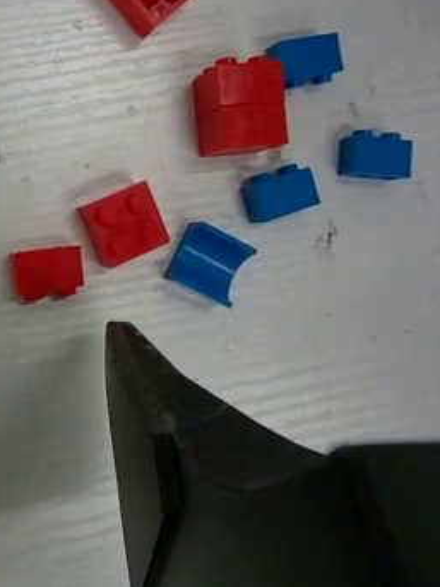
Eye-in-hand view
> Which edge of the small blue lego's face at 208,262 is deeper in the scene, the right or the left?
Right
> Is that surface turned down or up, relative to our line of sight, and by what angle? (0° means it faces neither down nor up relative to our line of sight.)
Up by 4°
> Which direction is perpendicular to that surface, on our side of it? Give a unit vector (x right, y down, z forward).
(0.36, -0.03, -0.93)
